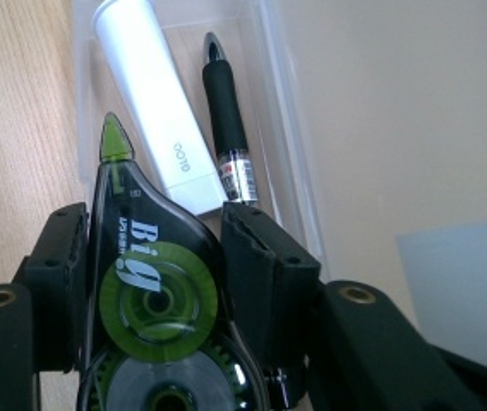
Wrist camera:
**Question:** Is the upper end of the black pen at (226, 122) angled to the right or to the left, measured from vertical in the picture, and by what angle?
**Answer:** to the left by 11°

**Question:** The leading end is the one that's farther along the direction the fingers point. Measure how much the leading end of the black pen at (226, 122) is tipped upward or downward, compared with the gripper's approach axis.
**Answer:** upward by 57°

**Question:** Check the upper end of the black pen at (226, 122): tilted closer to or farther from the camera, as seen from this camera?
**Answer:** farther from the camera

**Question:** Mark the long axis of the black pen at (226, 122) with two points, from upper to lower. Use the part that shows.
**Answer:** (209, 33) and (242, 207)

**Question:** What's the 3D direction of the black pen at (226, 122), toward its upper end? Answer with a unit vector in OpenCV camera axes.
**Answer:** (-0.17, -0.96, 0.22)

